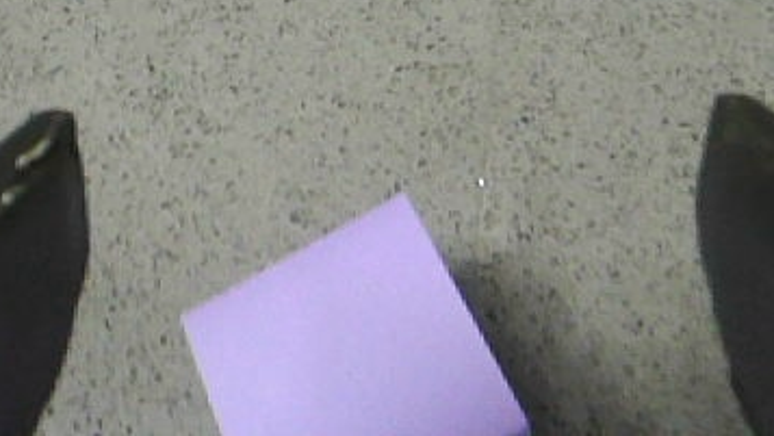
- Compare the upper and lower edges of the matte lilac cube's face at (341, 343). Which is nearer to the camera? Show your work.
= Normal (right, down, forward): (-0.13, -0.37, -0.92)
Result: the lower edge
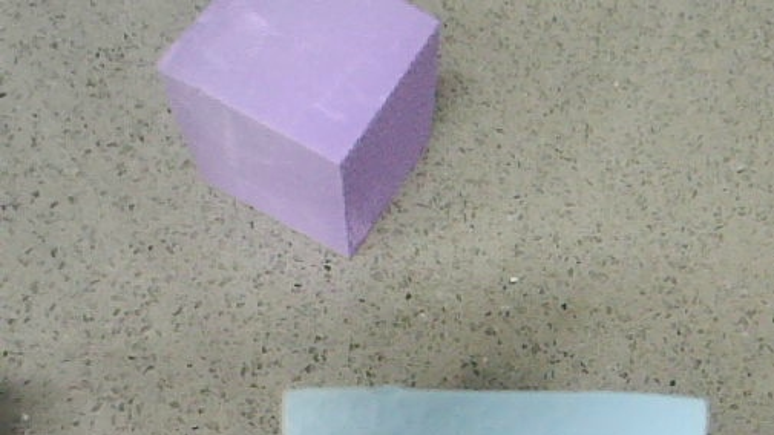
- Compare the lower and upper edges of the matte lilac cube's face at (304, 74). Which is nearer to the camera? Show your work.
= Normal (right, down, forward): (0.01, -0.48, -0.88)
Result: the lower edge
